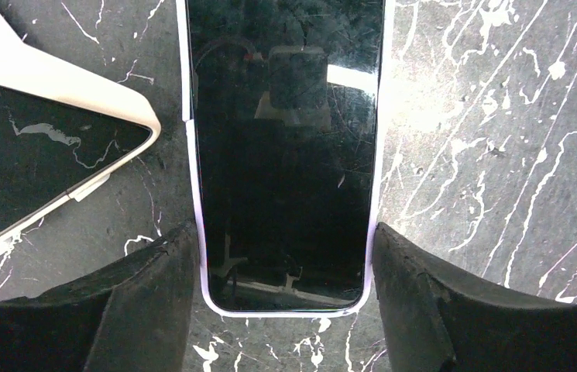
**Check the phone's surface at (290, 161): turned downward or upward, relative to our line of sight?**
downward

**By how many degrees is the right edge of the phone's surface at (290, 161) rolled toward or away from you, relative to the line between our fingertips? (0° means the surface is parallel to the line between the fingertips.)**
away from me by 2°

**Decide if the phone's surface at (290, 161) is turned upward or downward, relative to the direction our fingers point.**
upward

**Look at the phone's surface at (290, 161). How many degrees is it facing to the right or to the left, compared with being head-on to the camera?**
to the right by 2°

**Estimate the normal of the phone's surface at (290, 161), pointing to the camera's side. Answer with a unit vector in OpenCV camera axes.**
[0.03, 0.26, -0.97]

